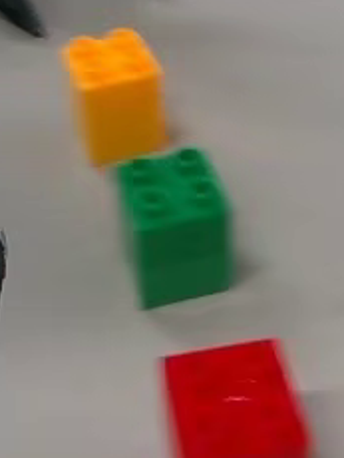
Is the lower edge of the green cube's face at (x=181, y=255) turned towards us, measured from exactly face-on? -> No.
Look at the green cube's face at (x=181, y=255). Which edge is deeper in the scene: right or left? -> Right.
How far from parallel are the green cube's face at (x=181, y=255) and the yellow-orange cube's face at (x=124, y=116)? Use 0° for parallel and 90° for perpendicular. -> 4 degrees.
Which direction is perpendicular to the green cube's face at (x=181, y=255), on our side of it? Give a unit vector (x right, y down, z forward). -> [0.26, 0.66, -0.70]
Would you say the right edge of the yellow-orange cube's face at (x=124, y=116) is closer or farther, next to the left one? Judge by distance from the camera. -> Farther.
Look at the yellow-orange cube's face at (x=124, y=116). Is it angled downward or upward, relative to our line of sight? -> Down.
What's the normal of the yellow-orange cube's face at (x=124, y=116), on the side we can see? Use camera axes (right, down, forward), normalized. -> [0.31, 0.61, -0.73]
